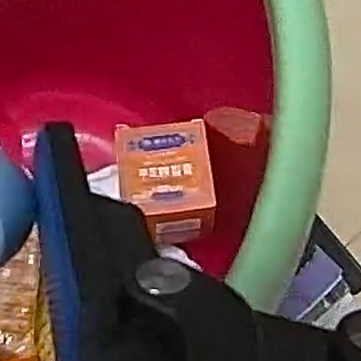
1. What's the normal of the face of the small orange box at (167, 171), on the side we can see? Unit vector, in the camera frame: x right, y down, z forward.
[-0.04, -0.37, -0.93]
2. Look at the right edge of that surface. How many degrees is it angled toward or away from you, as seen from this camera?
Toward me by 4°.
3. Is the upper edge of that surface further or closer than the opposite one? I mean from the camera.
Further.
